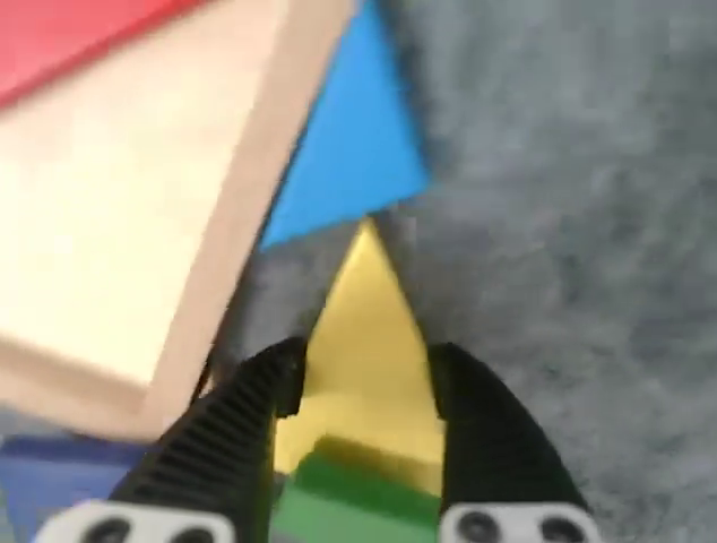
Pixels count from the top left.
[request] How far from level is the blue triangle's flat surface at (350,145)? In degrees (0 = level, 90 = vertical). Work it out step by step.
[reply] Normal (right, down, forward): x=-0.09, y=0.44, z=-0.89
Up: x=0.01, y=0.43, z=-0.90
Result: 6°
